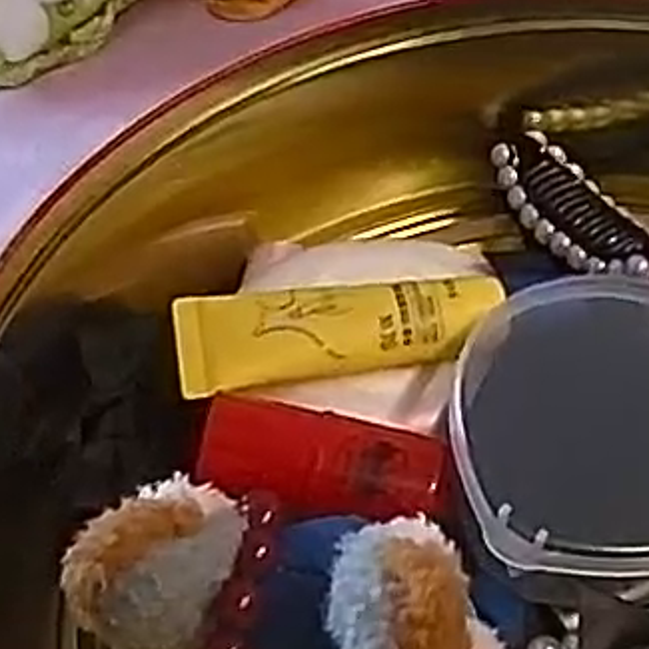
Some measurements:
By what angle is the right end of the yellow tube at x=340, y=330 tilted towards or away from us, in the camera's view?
away from us by 5 degrees

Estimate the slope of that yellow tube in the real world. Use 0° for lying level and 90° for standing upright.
8 degrees

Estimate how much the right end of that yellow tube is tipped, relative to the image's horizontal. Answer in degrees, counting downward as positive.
-7

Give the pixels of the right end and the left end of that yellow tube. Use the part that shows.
x=504, y=312 and x=176, y=351

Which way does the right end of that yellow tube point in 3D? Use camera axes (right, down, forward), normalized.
(0.99, -0.11, 0.07)

